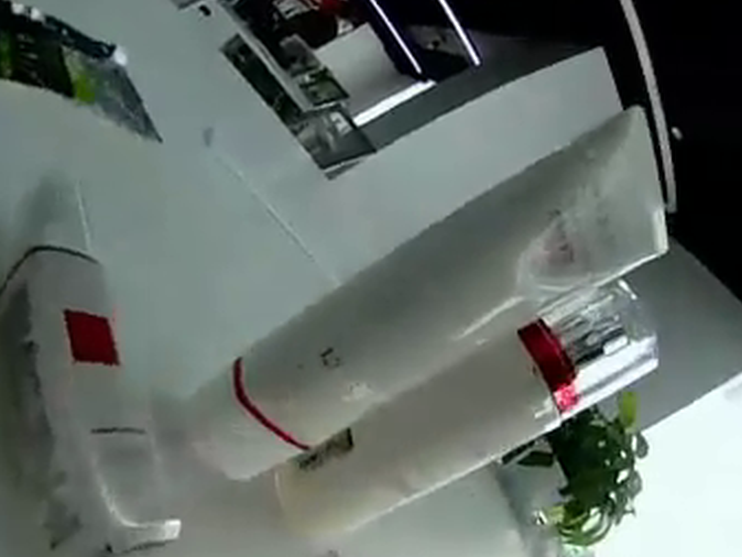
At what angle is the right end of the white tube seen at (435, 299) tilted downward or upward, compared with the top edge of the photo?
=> Up by 32°
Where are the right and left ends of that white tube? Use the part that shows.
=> (673, 161) and (201, 456)
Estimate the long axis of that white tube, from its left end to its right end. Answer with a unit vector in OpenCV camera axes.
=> [0.82, -0.56, -0.10]
